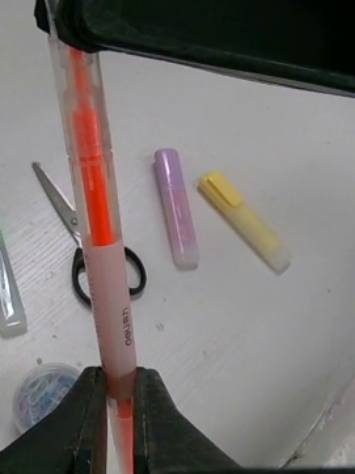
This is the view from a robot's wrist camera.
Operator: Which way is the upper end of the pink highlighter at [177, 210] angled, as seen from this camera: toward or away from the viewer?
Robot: away
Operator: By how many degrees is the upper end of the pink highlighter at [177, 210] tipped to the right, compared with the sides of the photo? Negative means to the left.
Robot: -12
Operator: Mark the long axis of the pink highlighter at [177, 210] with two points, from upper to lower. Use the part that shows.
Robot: [164, 149] and [189, 269]
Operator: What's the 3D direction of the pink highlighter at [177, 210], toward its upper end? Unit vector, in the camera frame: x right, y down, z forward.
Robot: (-0.20, -0.94, 0.28)
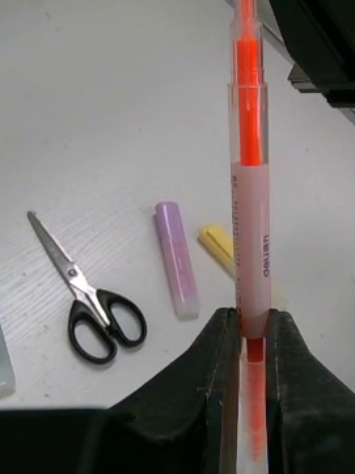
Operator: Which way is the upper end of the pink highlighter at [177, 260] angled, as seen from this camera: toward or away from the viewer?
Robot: away
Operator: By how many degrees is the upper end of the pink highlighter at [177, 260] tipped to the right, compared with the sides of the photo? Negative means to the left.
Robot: -14
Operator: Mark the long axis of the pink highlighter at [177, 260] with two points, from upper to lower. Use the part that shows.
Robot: [163, 202] and [191, 318]
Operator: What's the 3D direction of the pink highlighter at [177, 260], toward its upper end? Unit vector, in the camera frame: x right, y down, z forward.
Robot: (-0.22, -0.91, 0.34)
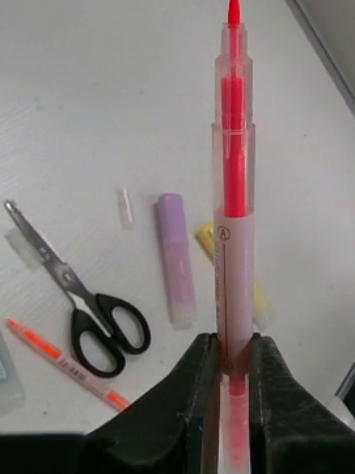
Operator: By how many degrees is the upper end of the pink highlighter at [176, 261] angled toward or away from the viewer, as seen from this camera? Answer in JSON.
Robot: {"direction": "away", "degrees": 4}
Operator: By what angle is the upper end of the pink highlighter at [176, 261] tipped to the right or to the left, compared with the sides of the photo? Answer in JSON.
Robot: {"direction": "left", "degrees": 8}
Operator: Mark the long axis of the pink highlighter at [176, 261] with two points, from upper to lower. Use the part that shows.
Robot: [167, 193] and [185, 328]
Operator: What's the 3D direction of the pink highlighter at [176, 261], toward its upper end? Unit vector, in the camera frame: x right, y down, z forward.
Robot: (-0.13, -0.99, 0.11)
